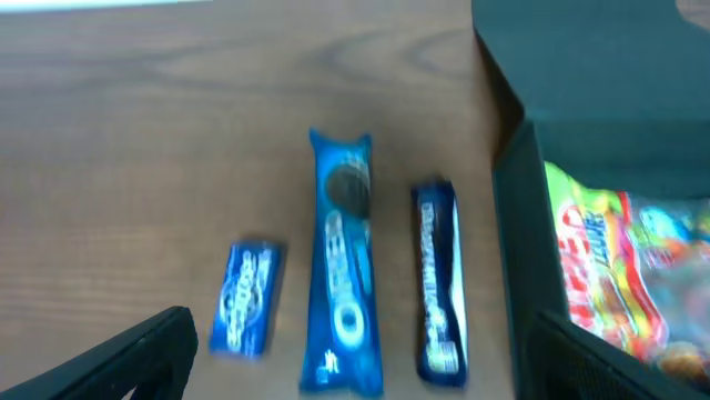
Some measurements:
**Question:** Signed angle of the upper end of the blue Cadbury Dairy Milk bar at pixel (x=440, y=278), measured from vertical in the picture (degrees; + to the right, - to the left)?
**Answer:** -3

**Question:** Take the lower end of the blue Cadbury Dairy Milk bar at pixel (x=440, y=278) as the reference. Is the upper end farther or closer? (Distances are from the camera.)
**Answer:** Farther.

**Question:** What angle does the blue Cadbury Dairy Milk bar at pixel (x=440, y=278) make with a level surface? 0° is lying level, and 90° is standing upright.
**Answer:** 2 deg.

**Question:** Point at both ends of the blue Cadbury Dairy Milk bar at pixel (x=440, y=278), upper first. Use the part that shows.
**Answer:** (x=435, y=181) and (x=446, y=386)

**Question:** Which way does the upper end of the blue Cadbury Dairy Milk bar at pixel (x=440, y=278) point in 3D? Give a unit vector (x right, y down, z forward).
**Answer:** [0.04, -0.92, 0.40]

